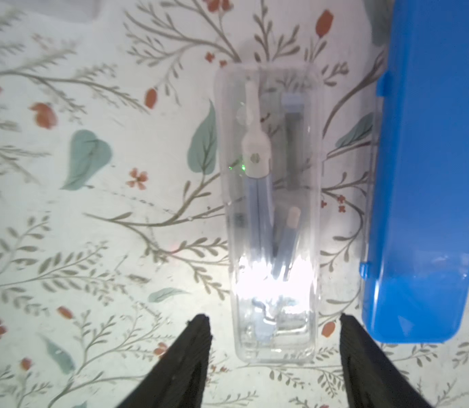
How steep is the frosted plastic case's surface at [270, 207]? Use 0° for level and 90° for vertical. 0 degrees
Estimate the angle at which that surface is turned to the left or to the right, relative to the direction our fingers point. 1 degree right
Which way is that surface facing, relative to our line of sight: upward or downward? down
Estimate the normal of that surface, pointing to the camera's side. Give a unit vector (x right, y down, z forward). x=-0.15, y=0.28, z=-0.95
